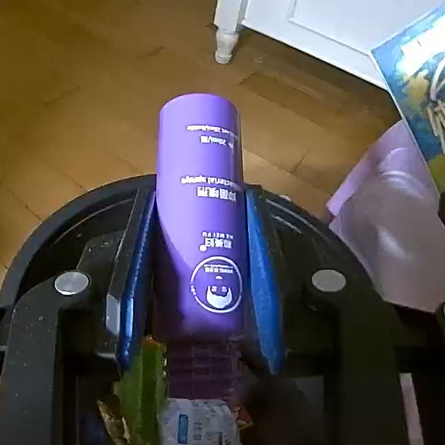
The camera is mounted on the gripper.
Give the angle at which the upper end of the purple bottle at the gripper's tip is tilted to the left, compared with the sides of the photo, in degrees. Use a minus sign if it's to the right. 0
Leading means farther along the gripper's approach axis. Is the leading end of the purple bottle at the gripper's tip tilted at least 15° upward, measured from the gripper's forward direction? Yes
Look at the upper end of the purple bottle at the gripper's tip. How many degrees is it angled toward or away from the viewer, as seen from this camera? Away by 21°
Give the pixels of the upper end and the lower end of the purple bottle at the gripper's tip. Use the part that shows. 202,94 and 202,347
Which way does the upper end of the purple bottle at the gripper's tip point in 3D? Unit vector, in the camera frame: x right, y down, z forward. x=-0.02, y=-0.95, z=0.32
